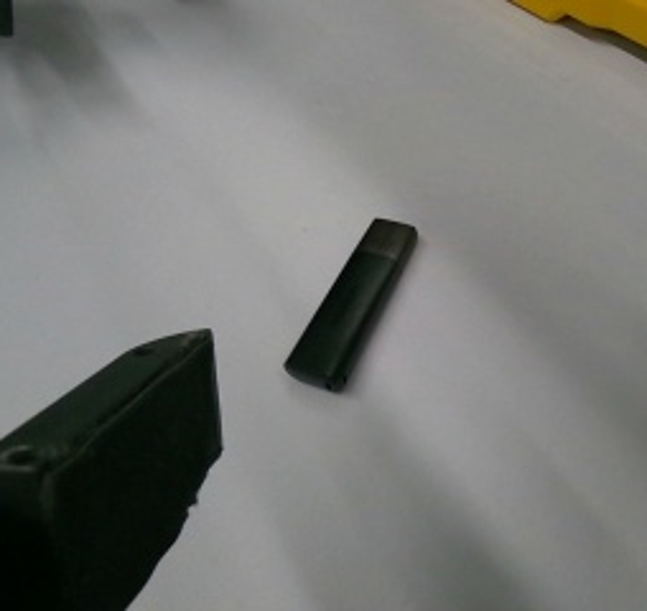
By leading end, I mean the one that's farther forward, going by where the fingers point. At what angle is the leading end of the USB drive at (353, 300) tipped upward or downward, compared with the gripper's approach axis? 39° up
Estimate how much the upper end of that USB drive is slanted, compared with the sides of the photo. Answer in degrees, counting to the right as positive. 29
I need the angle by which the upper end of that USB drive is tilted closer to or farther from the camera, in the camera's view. 28° farther
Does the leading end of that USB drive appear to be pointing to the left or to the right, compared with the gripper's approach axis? right
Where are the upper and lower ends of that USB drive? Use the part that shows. (399, 219) and (306, 383)
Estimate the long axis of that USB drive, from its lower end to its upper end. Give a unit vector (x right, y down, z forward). x=0.46, y=-0.78, z=0.43
